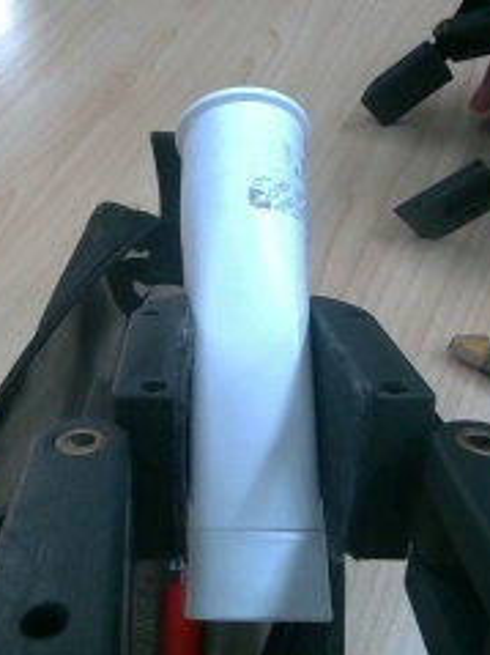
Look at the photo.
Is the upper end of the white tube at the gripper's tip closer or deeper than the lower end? Deeper.
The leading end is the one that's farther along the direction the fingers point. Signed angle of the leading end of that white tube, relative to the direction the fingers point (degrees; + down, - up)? -54
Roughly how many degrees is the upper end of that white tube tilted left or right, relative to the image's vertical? Left by 1 deg.
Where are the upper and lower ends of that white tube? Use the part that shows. column 244, row 87 and column 254, row 621
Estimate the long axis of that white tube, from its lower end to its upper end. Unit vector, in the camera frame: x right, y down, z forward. [-0.02, -0.95, 0.32]
